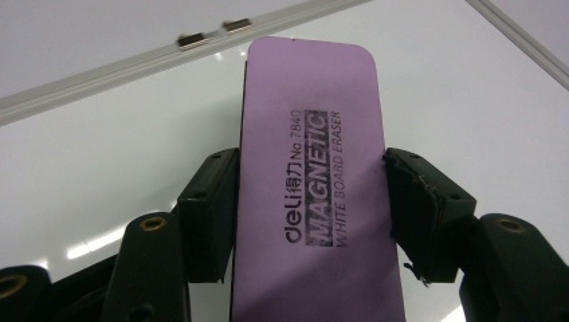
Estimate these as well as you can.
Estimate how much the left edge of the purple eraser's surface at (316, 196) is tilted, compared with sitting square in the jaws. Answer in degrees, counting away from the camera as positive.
-6
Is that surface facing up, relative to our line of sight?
yep
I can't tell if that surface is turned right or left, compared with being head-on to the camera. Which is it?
right
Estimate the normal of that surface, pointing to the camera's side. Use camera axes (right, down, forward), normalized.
[0.11, -0.34, -0.94]
